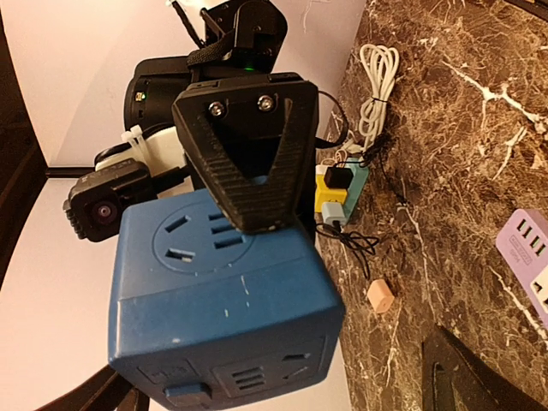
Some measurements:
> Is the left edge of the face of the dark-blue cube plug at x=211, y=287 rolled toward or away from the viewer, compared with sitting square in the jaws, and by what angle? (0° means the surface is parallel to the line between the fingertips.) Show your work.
Normal (right, down, forward): [-0.01, -0.76, -0.65]
Line between the fingertips: [1.00, -0.02, 0.01]
Result: 0 deg
